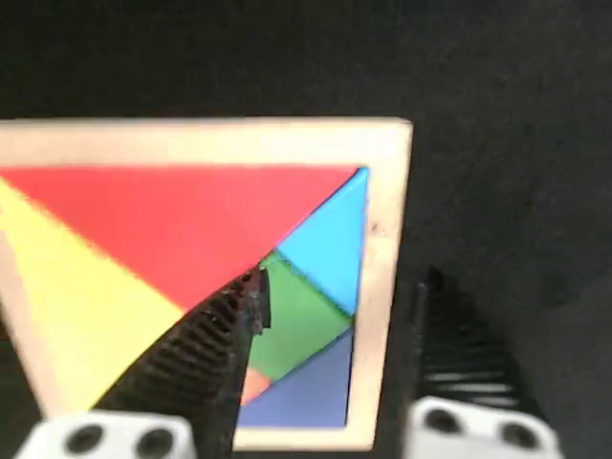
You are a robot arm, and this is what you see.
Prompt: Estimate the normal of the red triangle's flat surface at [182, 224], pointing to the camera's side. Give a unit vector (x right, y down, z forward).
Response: (0.03, 0.46, -0.89)

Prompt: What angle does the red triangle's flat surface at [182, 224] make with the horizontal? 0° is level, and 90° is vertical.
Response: 2 degrees

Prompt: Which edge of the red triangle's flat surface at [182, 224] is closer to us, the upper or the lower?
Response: upper

